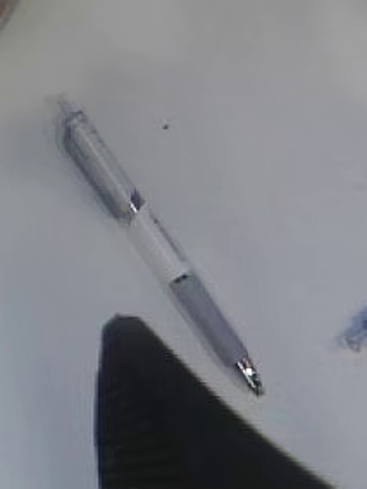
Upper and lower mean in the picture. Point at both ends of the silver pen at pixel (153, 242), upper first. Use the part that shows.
(56, 103) and (261, 394)
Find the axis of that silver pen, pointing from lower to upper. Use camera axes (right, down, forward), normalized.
(-0.56, -0.83, -0.01)
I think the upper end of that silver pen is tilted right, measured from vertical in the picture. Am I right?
no
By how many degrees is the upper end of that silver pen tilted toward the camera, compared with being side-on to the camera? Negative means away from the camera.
-1
